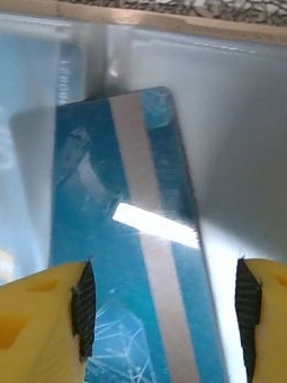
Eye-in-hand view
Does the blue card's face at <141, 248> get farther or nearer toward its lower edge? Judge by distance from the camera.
Farther.

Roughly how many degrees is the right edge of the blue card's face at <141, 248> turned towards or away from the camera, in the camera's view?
Towards the camera by 27 degrees.

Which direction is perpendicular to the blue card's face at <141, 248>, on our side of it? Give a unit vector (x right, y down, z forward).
x=-0.41, y=0.31, z=-0.86

